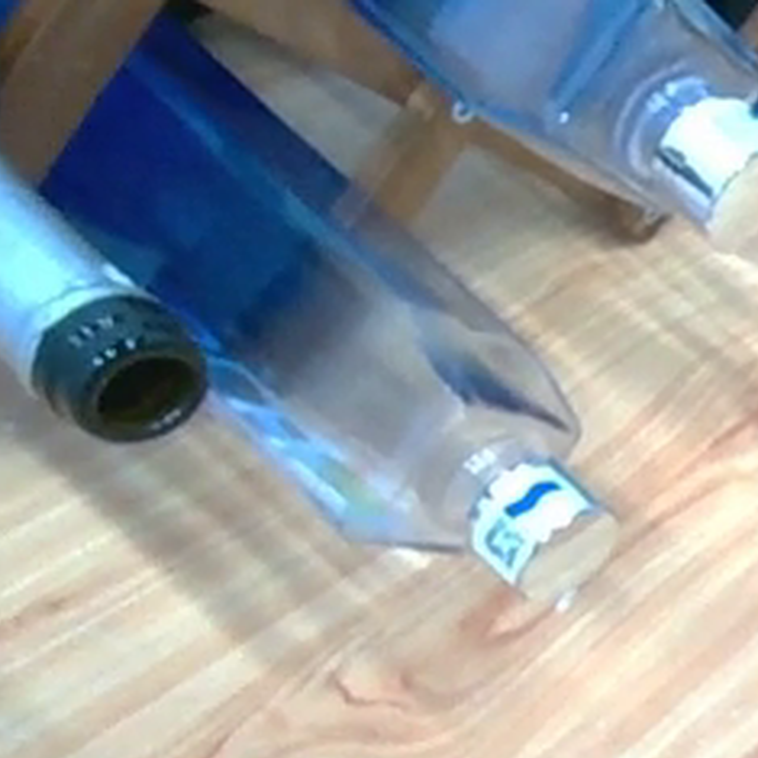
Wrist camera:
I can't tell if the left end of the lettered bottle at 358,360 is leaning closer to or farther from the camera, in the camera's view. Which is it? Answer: farther
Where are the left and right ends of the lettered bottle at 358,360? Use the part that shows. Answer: 71,83 and 585,580
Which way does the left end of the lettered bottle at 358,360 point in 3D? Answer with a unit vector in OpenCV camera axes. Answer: x=-0.59, y=-0.63, z=0.51
